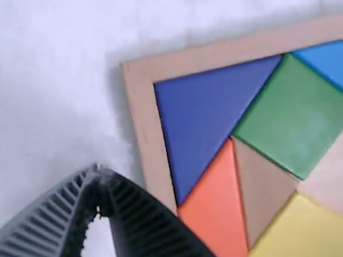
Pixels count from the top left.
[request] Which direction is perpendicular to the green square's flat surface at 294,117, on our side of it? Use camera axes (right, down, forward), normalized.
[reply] (0.24, 0.29, -0.93)
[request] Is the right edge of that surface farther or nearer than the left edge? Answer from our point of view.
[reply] farther
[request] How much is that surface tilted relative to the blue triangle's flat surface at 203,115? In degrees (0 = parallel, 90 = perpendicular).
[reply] 4°
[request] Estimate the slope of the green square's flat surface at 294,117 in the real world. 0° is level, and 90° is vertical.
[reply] 4°
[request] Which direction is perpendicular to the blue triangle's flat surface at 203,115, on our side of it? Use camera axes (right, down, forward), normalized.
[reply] (0.20, 0.23, -0.95)
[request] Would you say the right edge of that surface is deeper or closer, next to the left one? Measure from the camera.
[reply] deeper
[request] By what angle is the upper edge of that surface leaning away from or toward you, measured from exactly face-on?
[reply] 12° toward
